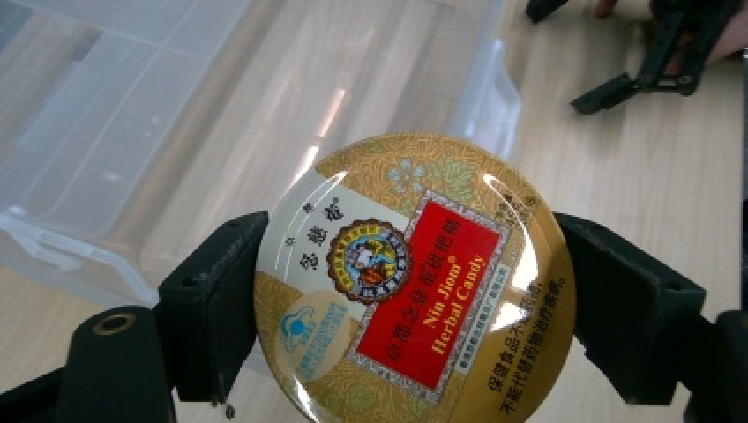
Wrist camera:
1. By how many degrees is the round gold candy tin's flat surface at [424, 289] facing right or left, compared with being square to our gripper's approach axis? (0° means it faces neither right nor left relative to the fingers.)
1° right
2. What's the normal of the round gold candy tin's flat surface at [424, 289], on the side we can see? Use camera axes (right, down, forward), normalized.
[0.01, -0.14, -0.99]
